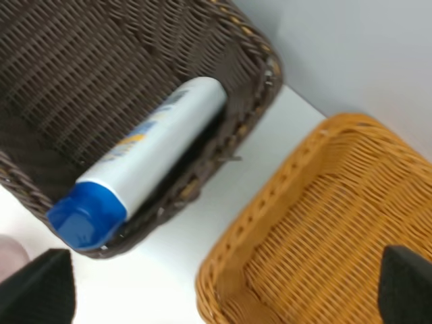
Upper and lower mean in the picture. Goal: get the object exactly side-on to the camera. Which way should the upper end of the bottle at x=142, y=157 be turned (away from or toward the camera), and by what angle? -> Turn it 42 degrees toward the camera.
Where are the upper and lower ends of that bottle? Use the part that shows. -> x=214, y=78 and x=66, y=242
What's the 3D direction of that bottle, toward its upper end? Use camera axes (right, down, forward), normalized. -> (0.40, -0.59, 0.70)
